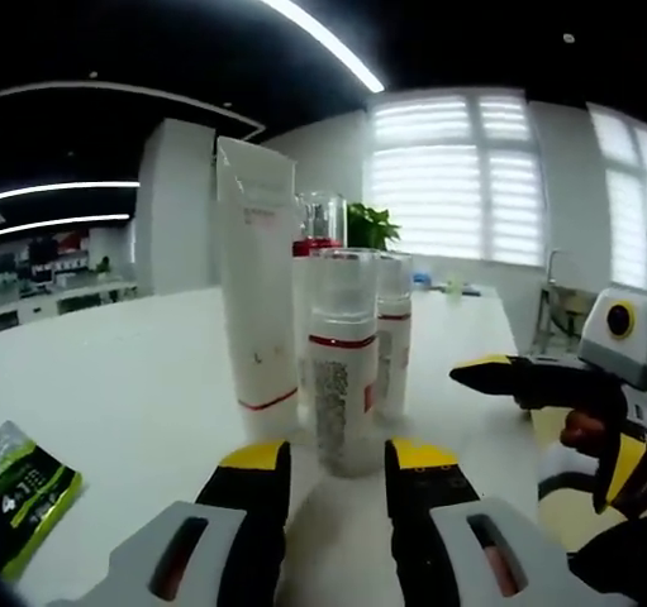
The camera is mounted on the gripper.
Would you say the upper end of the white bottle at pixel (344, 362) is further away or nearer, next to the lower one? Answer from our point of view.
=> nearer
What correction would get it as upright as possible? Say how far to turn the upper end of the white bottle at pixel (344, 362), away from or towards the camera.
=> turn it 3° towards the camera
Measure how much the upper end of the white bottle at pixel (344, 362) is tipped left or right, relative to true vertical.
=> 1° left
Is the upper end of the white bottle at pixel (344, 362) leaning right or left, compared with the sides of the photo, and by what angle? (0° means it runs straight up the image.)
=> 1° right
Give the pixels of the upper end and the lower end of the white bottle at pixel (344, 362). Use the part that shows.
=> (345, 249) and (341, 474)
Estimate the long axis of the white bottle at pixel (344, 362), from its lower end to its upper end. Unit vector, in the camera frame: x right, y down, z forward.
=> x=0.00, y=-0.99, z=-0.13
